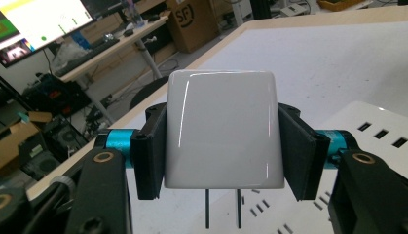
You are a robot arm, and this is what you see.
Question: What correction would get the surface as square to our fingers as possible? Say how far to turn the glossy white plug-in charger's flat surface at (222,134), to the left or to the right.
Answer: Turn it right by 2 deg.

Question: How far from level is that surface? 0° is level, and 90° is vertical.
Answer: 44 deg.

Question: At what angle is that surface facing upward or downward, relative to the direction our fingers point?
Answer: Up by 30 deg.

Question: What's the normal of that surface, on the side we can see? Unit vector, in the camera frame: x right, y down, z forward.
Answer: [-0.01, -0.22, -0.98]

